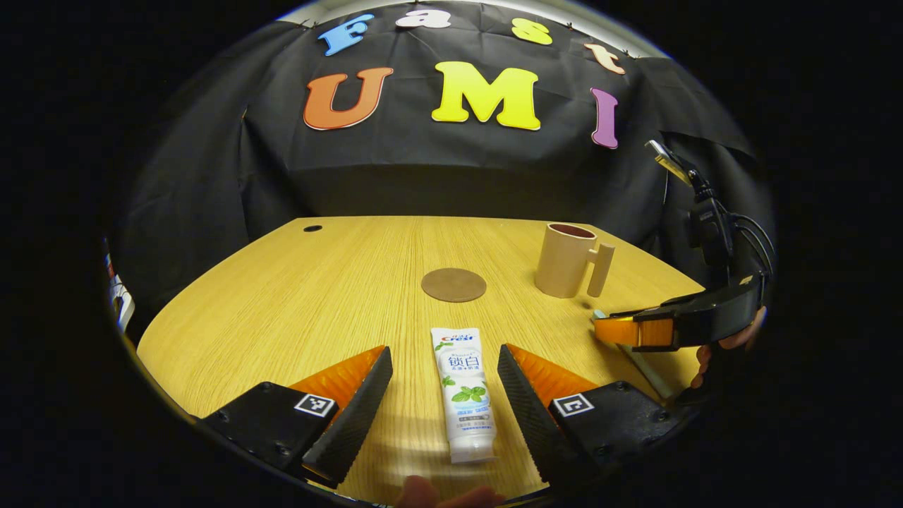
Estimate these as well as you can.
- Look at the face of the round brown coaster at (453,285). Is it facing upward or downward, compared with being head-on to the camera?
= up
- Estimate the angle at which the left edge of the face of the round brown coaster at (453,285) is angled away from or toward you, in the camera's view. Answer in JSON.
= {"direction": "toward", "degrees": 6}
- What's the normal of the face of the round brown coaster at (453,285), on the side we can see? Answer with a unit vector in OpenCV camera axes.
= x=0.05, y=-0.91, z=-0.42
